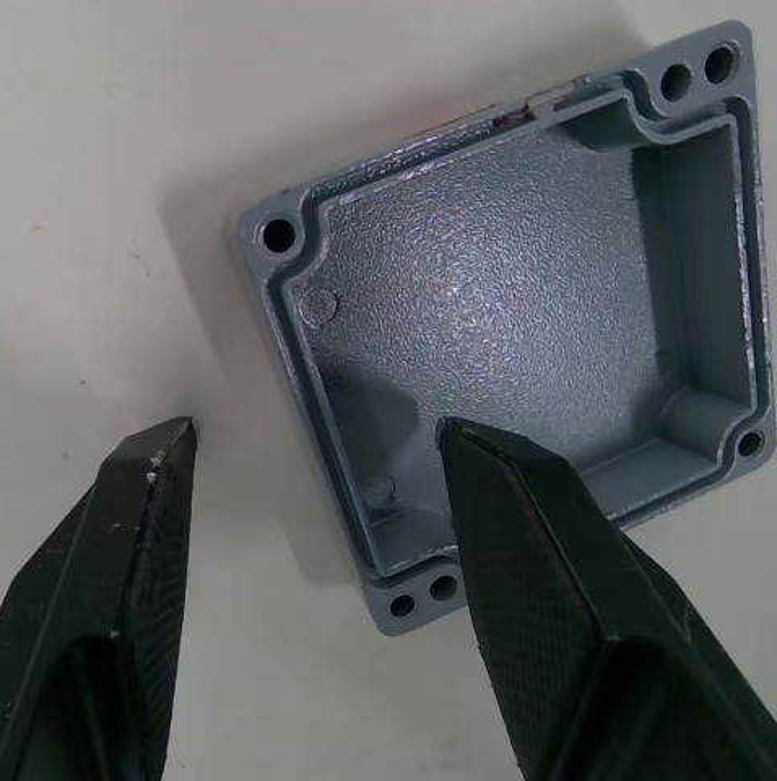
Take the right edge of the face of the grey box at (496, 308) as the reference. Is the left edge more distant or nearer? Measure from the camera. nearer
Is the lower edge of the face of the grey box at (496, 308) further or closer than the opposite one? further
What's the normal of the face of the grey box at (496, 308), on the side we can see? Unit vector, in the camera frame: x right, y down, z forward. (0.36, 0.28, -0.89)
